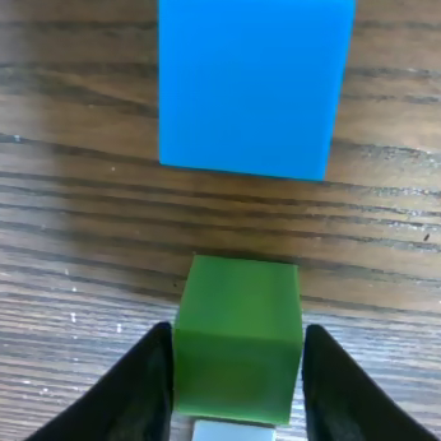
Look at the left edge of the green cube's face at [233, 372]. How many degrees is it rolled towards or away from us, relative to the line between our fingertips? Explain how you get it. Normal (right, down, forward): (-0.12, 0.35, -0.93)
Line between the fingertips: (1.00, 0.03, -0.05)
Result: 4° away.
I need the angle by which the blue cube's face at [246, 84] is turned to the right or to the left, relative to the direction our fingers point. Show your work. Normal (right, down, forward): (-0.12, 0.45, -0.89)
Fingers: (0.06, -0.48, 0.87)
Result: 4° left.
